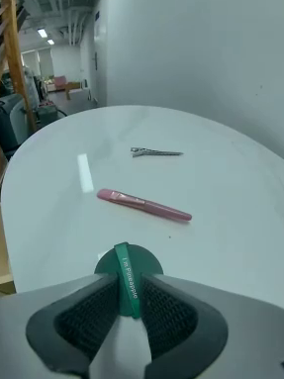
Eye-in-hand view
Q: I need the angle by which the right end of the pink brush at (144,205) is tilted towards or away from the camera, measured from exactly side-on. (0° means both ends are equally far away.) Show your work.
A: Ends: right (191,219); left (97,191)
Axis, left to right (right, down, forward): [0.94, 0.26, -0.21]
Result: 11 deg towards the camera
